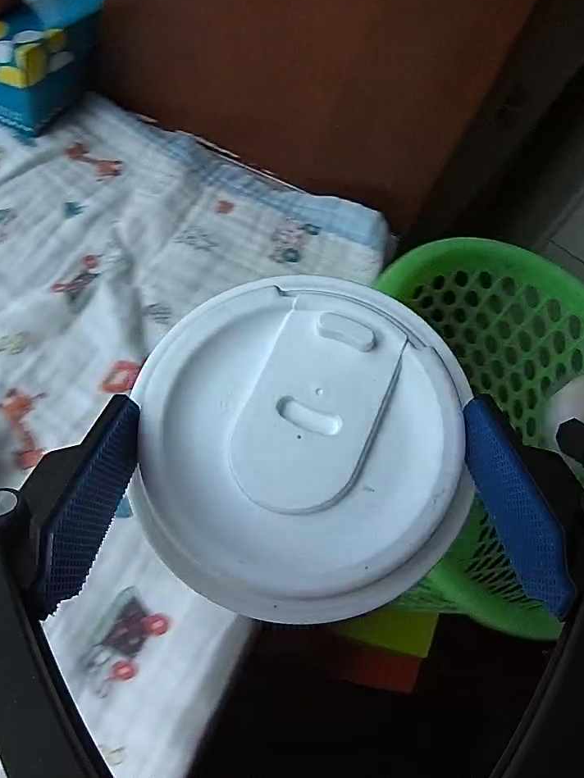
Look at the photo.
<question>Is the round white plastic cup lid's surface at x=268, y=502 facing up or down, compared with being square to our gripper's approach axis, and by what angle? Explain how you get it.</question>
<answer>Normal (right, down, forward): (0.01, -0.28, -0.96)
Fingers: (0.00, -0.48, 0.88)
Result: up by 45 deg</answer>
